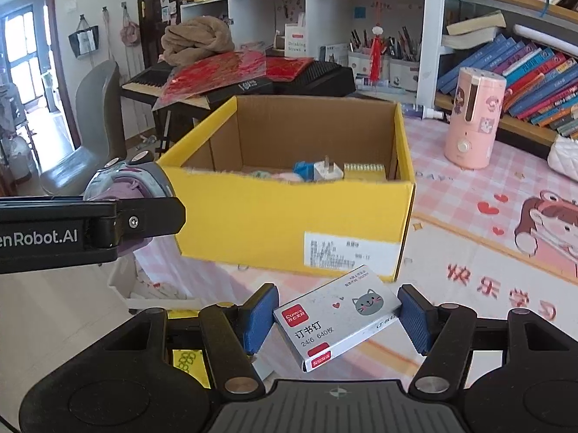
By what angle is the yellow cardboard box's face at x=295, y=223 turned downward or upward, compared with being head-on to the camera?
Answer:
Downward by 40°.
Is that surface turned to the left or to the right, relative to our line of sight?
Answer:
To the left.
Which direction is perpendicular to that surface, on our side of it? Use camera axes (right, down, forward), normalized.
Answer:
[-0.22, 0.62, -0.76]
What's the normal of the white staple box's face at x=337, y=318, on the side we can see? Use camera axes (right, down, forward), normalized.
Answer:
[-0.11, -0.77, -0.63]
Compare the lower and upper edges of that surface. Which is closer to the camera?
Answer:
The lower edge.
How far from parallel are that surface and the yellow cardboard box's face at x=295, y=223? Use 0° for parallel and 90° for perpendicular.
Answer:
88°.
